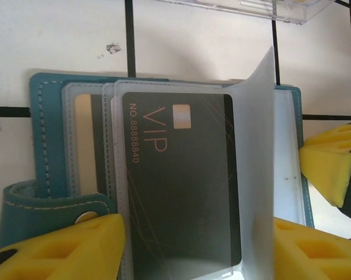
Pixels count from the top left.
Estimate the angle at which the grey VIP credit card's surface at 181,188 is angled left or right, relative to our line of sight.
Right by 25°
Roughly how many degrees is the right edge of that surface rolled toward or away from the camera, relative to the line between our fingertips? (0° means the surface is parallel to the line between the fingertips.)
Away from the camera by 26°
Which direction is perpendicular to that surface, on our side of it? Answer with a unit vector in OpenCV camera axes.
(0.40, -0.05, -0.92)
